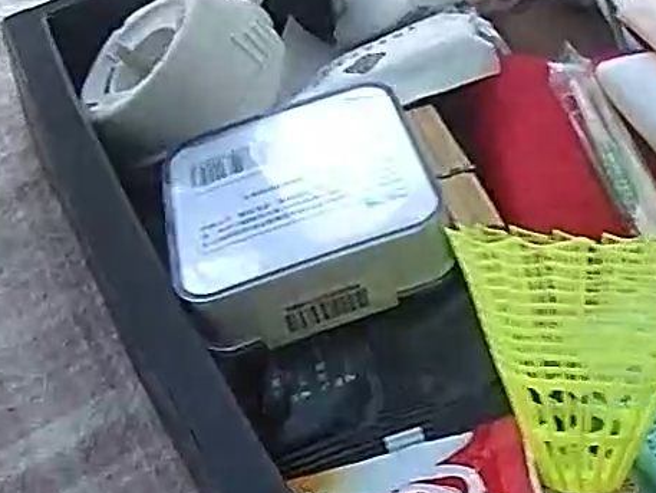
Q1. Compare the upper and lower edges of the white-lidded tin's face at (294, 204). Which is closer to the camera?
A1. lower

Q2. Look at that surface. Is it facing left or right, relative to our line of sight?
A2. left

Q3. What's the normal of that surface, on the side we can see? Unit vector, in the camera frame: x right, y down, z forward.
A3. [-0.23, -0.70, -0.68]

